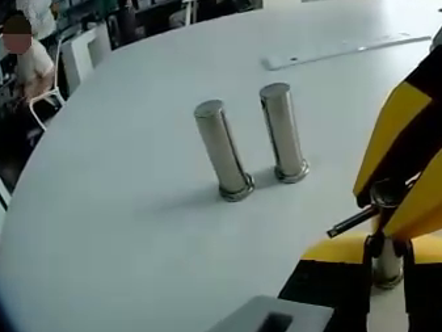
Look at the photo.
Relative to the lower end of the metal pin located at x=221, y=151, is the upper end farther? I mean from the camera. no
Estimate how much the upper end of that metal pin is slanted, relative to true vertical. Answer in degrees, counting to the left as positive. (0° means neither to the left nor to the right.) 2
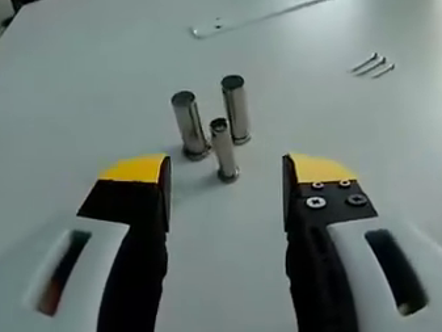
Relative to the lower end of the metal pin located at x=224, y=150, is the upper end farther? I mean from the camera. no
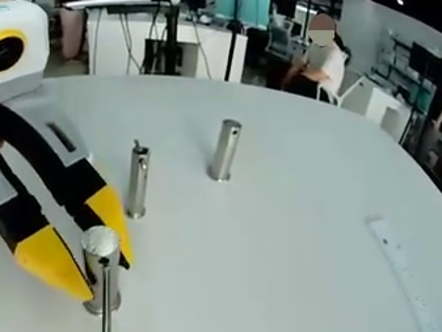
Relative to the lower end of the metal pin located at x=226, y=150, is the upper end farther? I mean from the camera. no
